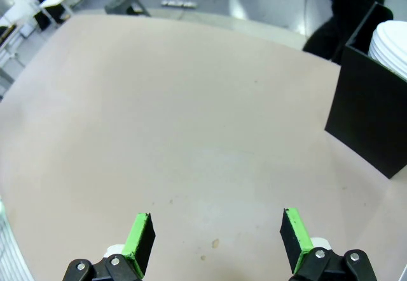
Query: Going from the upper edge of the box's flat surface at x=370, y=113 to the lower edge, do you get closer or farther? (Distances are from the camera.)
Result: Farther.
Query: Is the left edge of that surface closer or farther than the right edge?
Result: Farther.
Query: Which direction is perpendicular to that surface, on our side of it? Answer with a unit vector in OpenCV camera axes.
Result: [-0.68, 0.72, -0.16]
